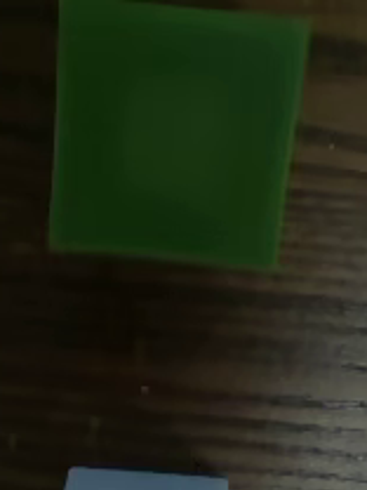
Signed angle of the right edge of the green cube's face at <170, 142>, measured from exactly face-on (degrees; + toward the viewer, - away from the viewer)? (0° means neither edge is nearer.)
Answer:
-3
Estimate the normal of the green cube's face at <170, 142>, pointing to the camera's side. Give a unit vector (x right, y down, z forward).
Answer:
(0.06, 0.16, -0.99)
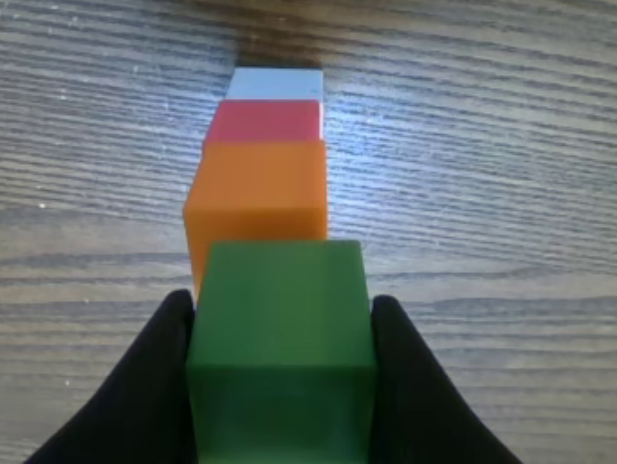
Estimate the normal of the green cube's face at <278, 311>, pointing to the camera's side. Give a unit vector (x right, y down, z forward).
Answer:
(0.01, -0.69, -0.72)
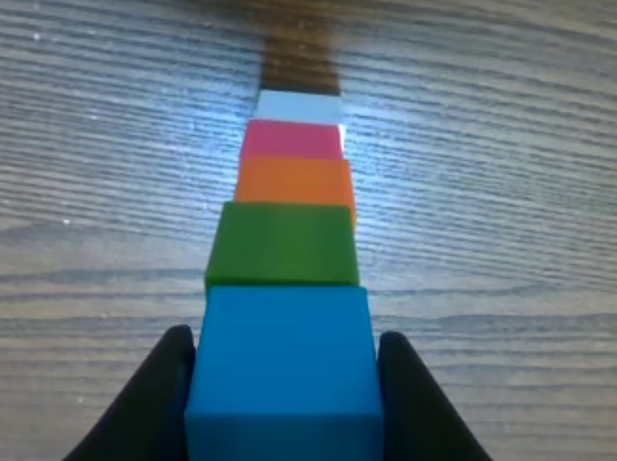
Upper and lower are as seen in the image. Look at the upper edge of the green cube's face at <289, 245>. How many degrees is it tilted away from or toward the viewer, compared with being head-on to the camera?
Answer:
50° away from the viewer
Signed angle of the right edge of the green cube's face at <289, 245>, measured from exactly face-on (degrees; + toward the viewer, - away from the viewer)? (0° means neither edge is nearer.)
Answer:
-7
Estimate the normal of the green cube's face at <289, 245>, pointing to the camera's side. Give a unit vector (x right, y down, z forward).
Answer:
(0.10, -0.77, -0.63)
